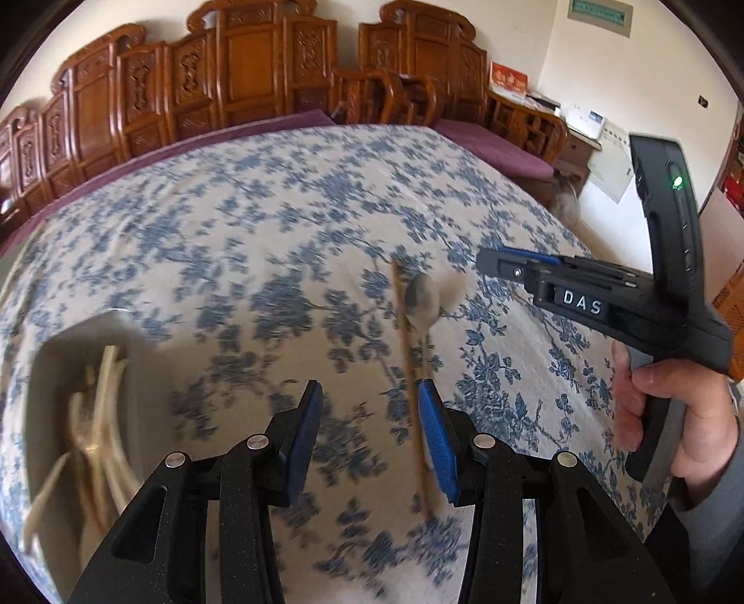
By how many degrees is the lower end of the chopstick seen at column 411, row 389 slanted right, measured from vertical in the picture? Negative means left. 7
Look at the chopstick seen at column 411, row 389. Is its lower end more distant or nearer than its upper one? Nearer.
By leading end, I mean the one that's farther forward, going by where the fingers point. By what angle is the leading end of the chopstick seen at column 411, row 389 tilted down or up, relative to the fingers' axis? Up by 38°.
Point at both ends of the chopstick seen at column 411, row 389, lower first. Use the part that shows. column 425, row 520 and column 392, row 257
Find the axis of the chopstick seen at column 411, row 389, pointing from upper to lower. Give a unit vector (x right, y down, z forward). x=0.05, y=0.77, z=-0.63
